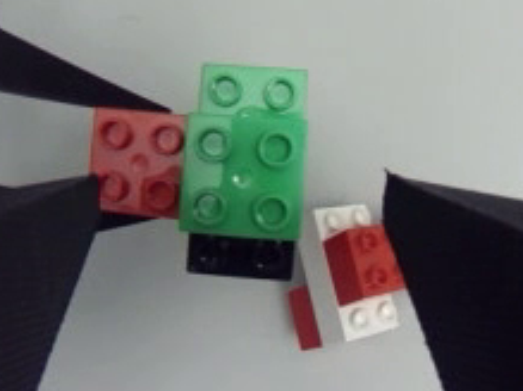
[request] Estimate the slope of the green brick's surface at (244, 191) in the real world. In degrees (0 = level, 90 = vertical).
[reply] 27 degrees
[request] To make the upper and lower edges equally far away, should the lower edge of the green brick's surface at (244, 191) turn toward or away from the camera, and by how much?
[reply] Turn it 7 degrees toward the camera
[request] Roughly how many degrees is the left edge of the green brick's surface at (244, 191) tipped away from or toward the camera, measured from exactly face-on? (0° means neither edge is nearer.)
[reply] 5 degrees away
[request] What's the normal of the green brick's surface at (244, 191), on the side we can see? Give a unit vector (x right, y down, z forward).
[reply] x=-0.05, y=0.13, z=-0.99
